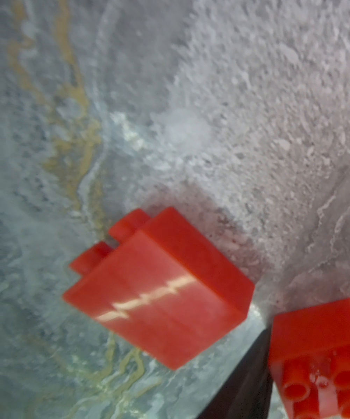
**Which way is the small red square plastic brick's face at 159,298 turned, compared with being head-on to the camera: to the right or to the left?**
Left.

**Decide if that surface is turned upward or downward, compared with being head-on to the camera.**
Down.

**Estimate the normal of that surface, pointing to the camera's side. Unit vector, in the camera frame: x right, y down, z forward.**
x=-0.42, y=0.38, z=-0.82

